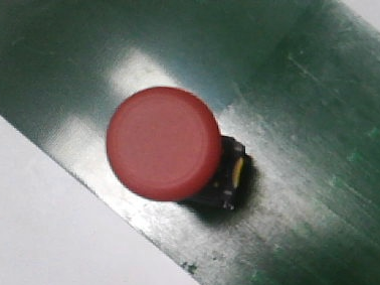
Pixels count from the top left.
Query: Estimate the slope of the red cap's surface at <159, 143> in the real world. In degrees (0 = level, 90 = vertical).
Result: 1 degree
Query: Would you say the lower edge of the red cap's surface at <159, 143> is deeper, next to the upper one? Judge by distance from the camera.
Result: no
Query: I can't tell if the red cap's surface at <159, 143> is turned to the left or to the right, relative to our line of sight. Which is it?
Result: to the left
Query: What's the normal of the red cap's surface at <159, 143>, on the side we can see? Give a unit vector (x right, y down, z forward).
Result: x=-0.20, y=-0.20, z=-0.96
